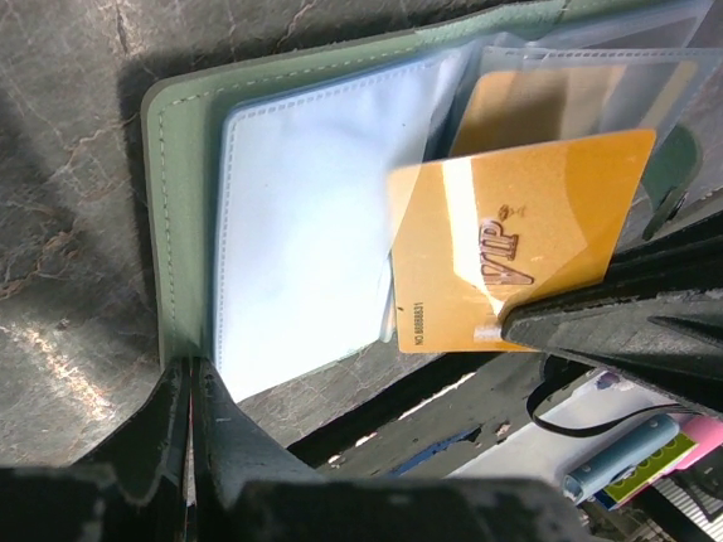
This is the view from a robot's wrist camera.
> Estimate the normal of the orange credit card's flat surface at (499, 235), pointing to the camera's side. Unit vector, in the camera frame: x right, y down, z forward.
(0.06, 0.71, -0.70)
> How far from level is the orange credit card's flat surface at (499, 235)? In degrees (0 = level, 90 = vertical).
32 deg.
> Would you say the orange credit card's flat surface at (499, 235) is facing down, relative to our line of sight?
Yes.
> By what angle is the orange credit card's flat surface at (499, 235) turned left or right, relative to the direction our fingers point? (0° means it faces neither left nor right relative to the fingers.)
8 deg left.
